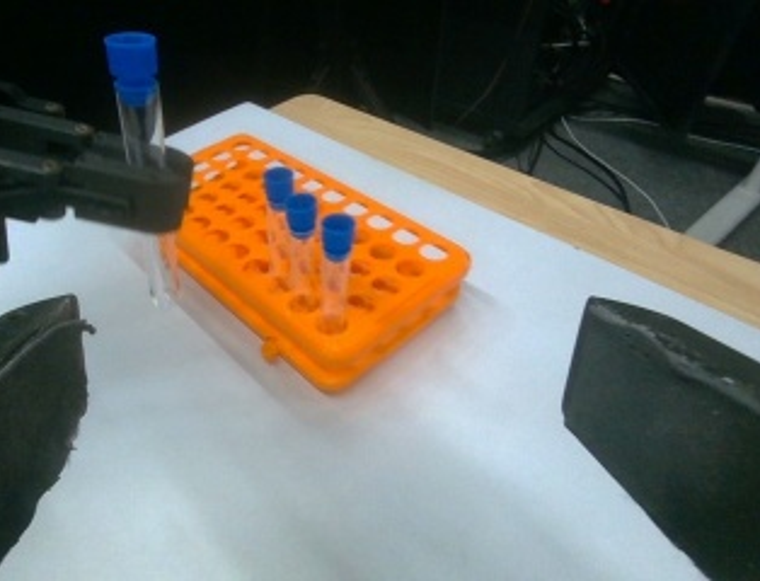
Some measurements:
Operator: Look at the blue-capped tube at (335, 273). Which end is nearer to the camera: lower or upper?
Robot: The upper end.
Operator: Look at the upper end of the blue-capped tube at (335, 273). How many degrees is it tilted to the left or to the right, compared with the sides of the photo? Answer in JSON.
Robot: {"direction": "right", "degrees": 3}
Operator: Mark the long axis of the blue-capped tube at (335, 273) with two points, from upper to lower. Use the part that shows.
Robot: (338, 213) and (332, 333)
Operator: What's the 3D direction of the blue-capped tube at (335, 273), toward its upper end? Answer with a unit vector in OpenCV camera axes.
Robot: x=0.09, y=-0.69, z=-0.72
